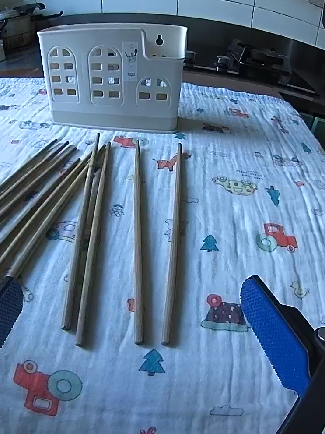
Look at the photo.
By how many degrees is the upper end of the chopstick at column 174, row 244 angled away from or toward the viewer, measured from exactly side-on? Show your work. Ends: upper column 178, row 143; lower column 165, row 345
Axis, lower to upper (right, down, forward): [0.07, -0.73, 0.68]
Result: away from the viewer by 44 deg
